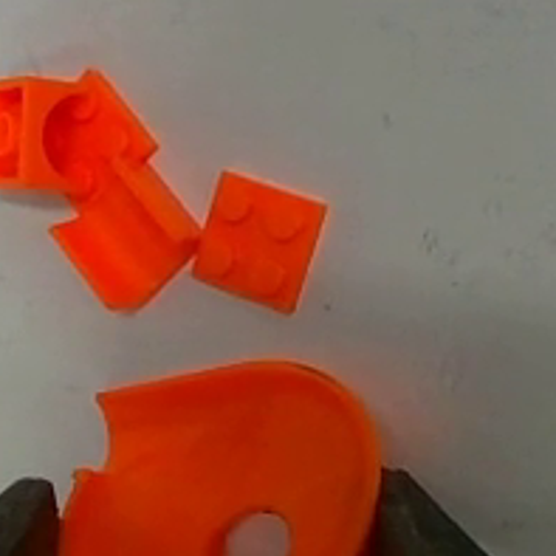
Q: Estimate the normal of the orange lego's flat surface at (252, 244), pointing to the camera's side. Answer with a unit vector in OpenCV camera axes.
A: x=-0.30, y=0.04, z=-0.95
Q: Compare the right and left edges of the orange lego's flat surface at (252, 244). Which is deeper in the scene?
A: The left edge.
